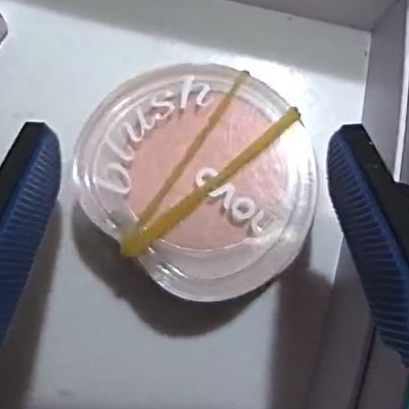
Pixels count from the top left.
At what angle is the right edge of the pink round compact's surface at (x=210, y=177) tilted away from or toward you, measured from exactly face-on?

1 deg away

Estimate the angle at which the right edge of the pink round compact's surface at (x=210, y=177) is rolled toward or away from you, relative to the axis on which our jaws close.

1 deg toward

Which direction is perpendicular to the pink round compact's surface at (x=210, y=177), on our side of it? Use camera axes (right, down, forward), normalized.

[0.01, 0.04, -1.00]

